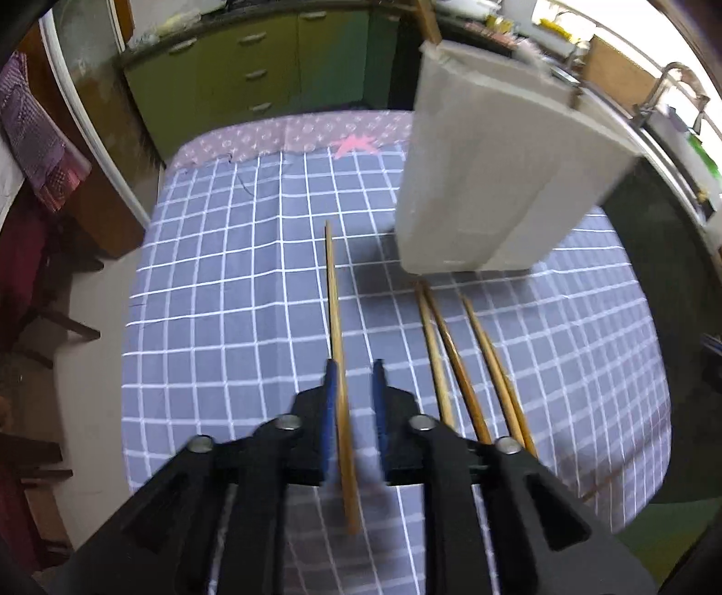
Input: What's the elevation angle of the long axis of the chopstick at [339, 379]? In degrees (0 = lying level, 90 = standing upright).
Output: 0°
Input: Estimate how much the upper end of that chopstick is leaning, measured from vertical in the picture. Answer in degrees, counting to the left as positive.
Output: 5
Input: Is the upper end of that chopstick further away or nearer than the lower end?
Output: further away
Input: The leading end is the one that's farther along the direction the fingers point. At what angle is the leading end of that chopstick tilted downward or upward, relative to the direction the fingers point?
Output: 50° up
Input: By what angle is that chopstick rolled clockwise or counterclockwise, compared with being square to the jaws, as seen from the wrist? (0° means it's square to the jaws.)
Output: 7° CCW
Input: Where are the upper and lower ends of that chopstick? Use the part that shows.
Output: [328, 221] and [355, 533]
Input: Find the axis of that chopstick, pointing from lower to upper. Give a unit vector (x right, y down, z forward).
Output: x=-0.10, y=-0.91, z=0.41
